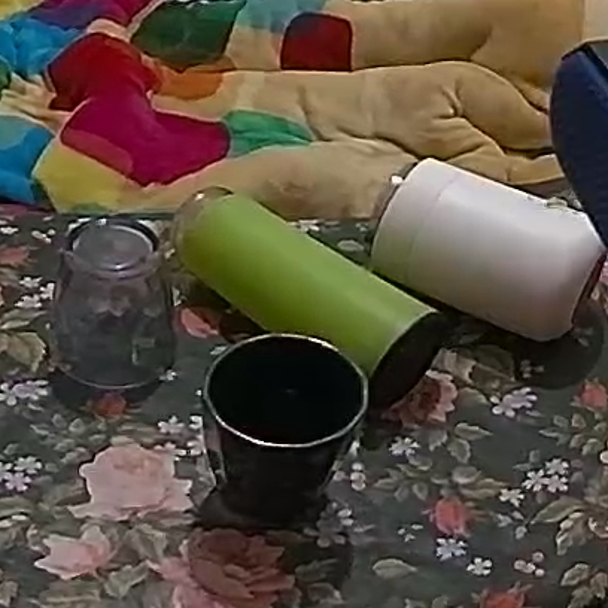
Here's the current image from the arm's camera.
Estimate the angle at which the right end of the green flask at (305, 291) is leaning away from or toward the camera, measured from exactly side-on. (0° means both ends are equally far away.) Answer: Toward the camera by 30 degrees.
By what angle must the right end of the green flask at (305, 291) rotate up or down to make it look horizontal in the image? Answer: Turn it up by 29 degrees.
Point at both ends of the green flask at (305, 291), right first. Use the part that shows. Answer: (435, 360) and (178, 216)
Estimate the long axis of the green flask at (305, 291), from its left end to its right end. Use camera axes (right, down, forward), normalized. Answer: x=0.74, y=0.46, z=-0.49
